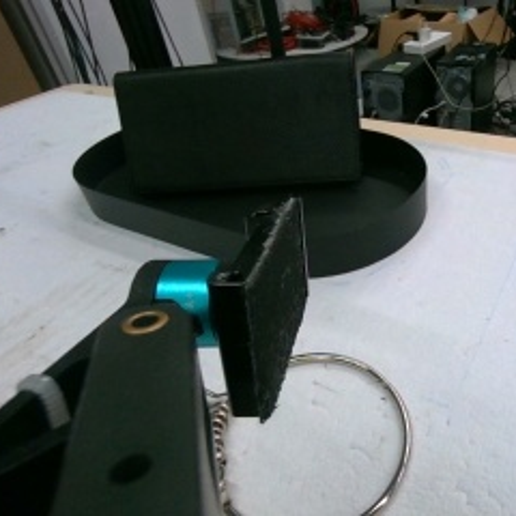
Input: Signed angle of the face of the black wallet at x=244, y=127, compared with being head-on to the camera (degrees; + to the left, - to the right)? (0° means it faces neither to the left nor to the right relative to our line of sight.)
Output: 20
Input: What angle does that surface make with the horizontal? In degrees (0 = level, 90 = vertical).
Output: 65 degrees
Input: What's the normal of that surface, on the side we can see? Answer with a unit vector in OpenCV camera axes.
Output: [-0.32, 0.22, -0.92]
